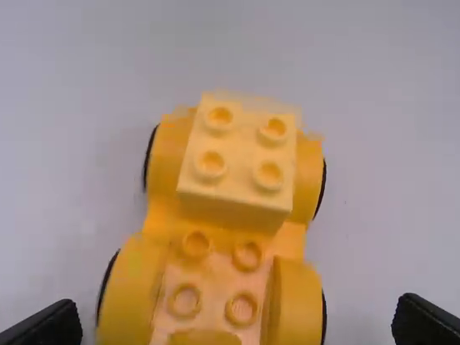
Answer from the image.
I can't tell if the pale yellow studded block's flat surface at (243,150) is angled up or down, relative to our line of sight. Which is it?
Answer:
Up
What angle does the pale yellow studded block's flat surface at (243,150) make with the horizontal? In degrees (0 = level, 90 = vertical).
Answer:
2°
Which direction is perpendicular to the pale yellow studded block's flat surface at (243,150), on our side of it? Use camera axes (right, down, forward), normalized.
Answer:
[0.12, -0.50, -0.86]
